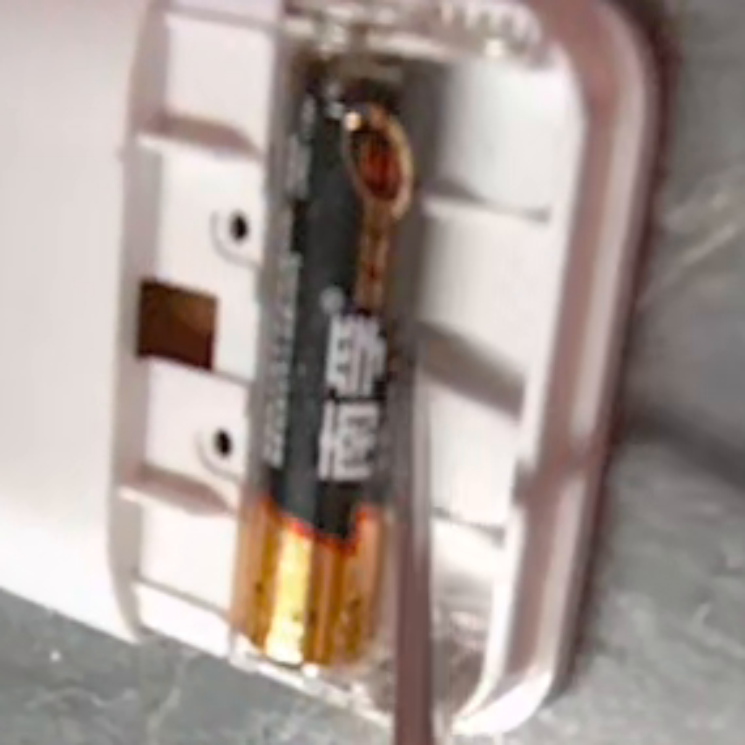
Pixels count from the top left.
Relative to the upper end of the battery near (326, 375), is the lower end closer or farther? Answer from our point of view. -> Farther
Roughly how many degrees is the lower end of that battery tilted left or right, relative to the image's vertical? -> 5 degrees left
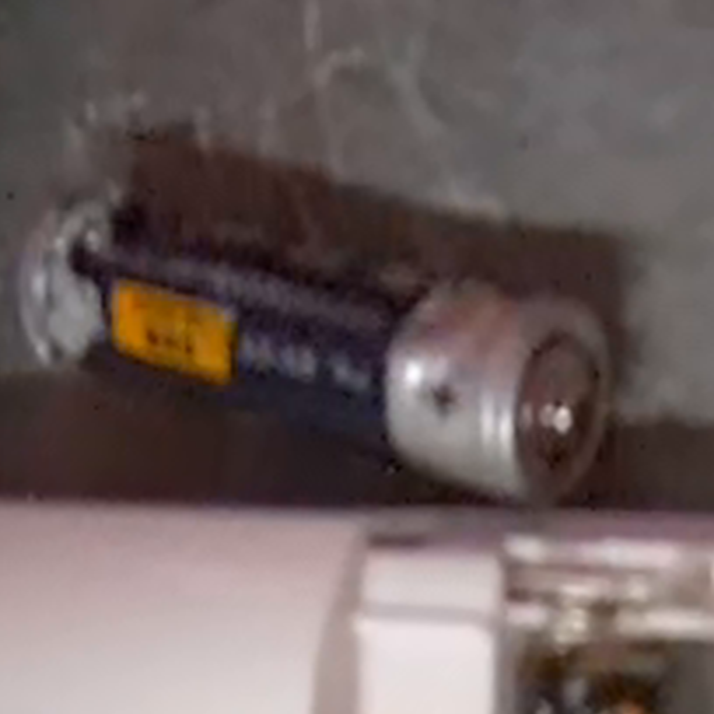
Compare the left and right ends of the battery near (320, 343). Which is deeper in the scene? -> Left
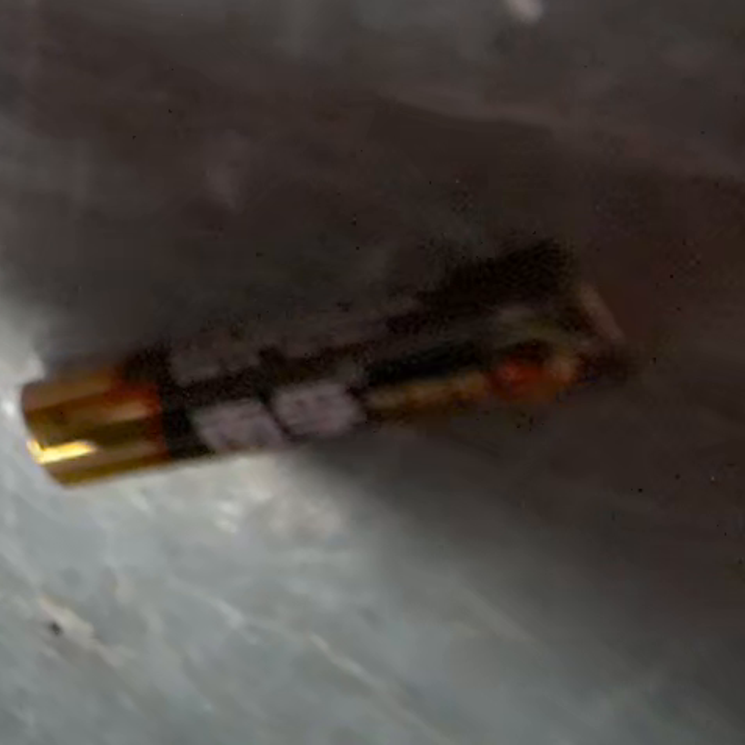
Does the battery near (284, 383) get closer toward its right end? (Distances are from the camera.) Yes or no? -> Yes
